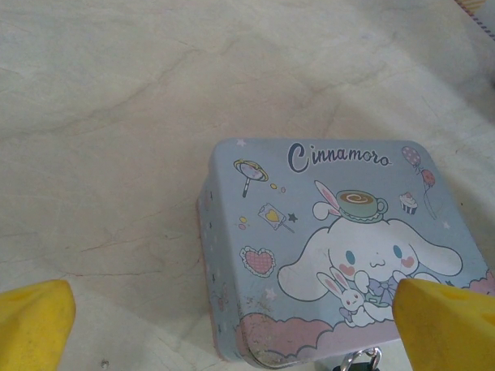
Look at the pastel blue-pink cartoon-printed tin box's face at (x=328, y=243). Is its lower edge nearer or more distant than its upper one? Nearer.
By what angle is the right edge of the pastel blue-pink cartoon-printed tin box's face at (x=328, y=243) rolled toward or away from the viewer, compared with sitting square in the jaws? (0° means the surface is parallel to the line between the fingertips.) 16 deg away from the viewer.
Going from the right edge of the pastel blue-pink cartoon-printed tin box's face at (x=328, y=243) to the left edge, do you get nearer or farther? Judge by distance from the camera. Nearer.
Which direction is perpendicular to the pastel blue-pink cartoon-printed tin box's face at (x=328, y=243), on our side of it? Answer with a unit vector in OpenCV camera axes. x=0.29, y=-0.44, z=-0.85
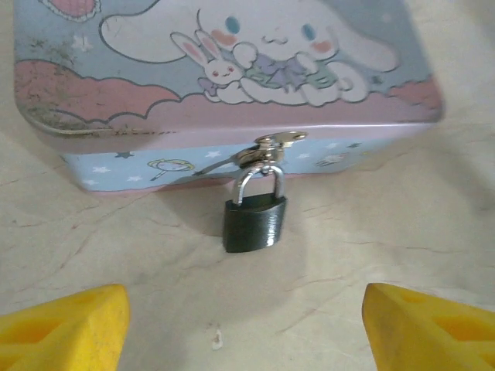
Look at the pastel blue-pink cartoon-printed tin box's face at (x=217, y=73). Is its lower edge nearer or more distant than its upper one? Nearer.
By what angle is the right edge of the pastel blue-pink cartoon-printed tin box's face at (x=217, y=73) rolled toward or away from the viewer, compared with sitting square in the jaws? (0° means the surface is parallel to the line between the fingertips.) 18 deg away from the viewer.
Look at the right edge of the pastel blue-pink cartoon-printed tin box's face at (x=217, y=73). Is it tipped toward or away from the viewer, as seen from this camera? Away from the viewer.
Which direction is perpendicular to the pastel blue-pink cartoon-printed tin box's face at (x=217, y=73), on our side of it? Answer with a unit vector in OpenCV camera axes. x=0.30, y=-0.27, z=-0.91
